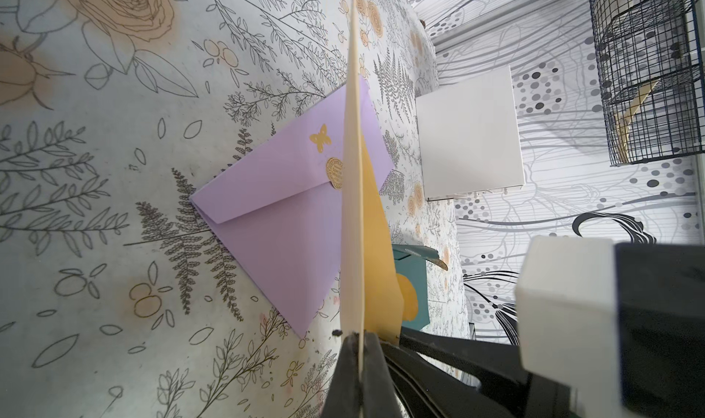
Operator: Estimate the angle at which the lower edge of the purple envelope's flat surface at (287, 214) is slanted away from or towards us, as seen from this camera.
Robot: towards by 6 degrees
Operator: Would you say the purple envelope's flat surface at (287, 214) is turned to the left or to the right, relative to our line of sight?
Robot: right
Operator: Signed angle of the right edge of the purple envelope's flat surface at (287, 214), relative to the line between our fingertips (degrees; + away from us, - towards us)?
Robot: 58
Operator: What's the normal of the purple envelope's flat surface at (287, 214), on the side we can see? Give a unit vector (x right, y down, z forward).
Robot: [0.84, -0.09, -0.54]
